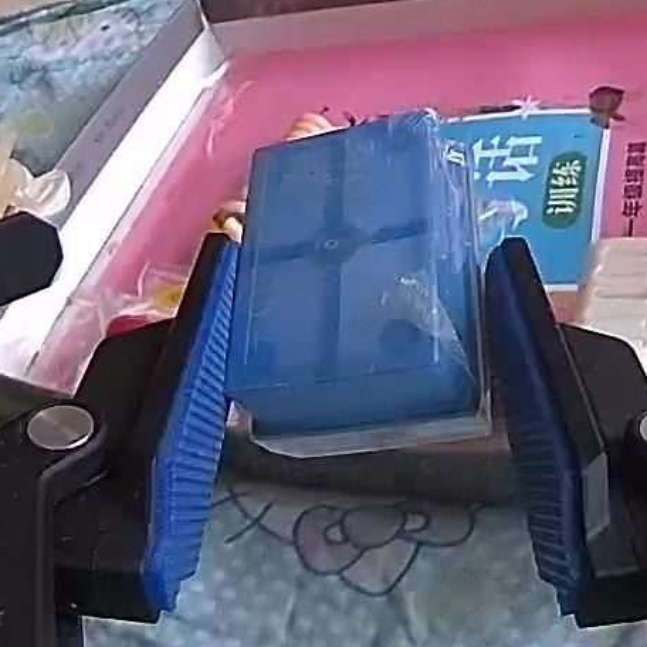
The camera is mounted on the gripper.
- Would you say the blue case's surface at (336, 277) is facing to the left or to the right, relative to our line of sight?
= Left
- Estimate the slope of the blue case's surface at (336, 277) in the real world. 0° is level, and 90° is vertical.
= 24 degrees
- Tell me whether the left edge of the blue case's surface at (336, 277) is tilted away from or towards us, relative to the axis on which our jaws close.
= Away
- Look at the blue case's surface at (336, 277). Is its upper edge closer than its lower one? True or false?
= False
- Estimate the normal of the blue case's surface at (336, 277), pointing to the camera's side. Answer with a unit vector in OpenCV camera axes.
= [-0.38, -0.23, -0.90]
